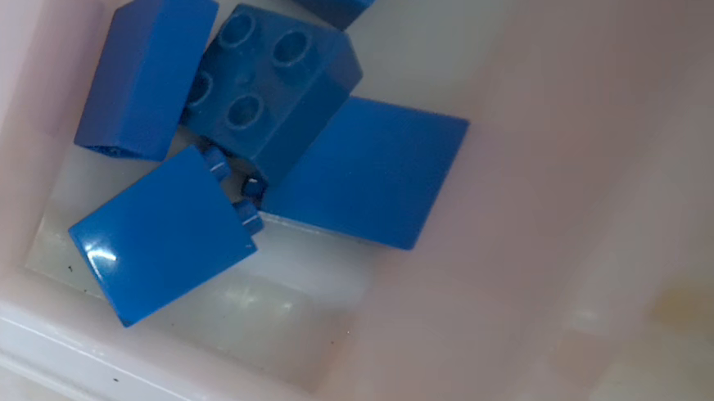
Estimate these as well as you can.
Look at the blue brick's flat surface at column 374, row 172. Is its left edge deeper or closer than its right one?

Closer.

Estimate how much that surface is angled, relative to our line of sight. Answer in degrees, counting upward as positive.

4

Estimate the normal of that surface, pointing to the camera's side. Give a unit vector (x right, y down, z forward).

[0.29, -0.02, -0.96]

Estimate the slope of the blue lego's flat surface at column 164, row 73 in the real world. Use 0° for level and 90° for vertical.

21°.

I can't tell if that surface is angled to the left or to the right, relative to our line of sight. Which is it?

To the right.

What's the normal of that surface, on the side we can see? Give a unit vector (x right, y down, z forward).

[0.58, 0.06, -0.82]

